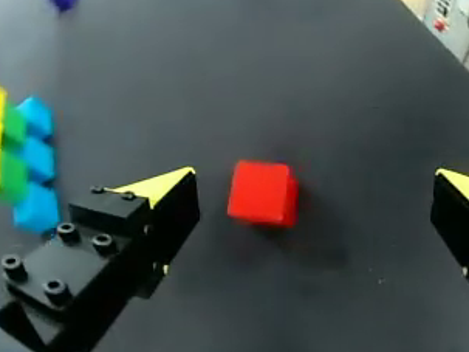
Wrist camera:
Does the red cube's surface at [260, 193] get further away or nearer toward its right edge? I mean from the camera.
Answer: nearer
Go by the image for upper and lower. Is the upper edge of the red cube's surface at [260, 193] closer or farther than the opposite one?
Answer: farther
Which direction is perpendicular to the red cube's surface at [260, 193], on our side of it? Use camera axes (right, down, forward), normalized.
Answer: (-0.34, -0.26, -0.91)
